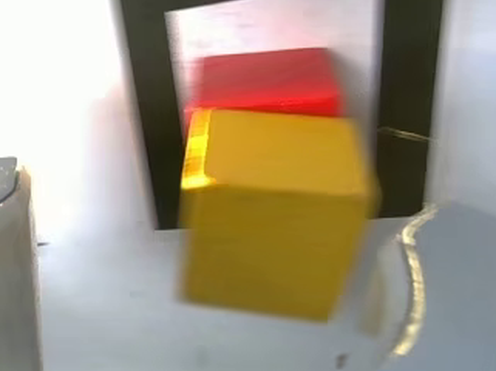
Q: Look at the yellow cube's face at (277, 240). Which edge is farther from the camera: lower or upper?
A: Lower.
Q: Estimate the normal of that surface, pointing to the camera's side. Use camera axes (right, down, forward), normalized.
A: x=0.00, y=0.55, z=-0.83
